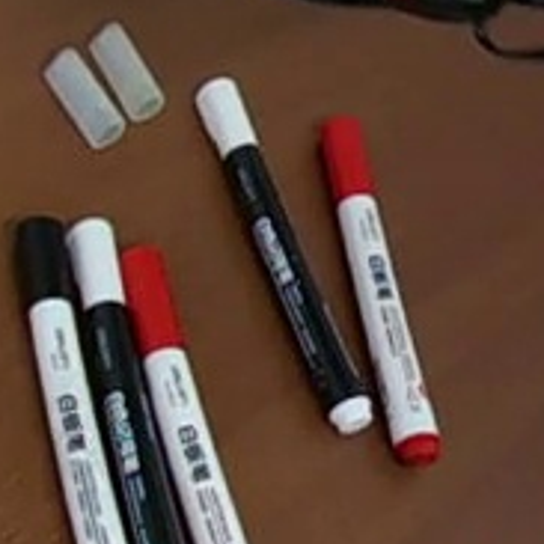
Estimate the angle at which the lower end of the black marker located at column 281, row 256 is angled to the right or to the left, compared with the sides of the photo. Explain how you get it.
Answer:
Ends: lower column 357, row 431; upper column 213, row 79
Result: Right by 22°
